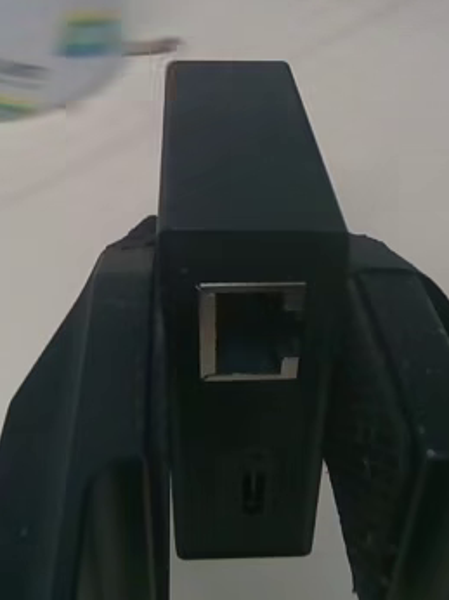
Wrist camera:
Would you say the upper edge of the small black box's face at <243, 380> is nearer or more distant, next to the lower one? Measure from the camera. nearer
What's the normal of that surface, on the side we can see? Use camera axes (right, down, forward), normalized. [-0.01, 0.53, -0.84]
